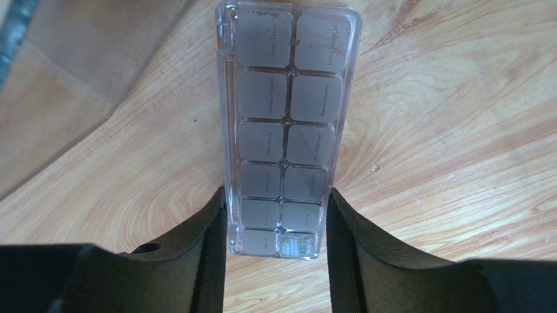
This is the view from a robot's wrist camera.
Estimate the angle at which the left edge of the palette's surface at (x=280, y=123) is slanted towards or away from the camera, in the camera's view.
0°
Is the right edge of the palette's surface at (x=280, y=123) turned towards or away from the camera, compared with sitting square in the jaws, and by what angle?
1° away
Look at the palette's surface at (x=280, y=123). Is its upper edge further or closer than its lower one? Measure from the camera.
closer
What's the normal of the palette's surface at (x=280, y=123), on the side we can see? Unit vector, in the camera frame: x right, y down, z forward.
(-0.01, 0.49, -0.87)
